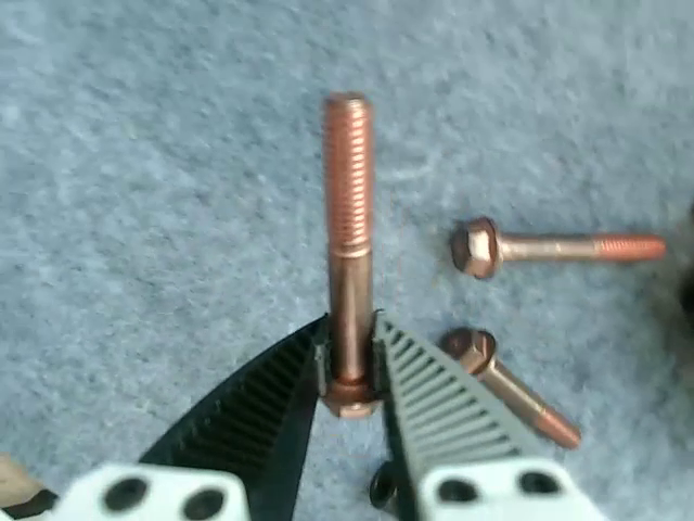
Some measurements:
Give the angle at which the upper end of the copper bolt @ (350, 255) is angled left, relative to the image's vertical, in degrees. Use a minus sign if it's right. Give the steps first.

Ends: upper (348, 92); lower (352, 416)
Result: 1

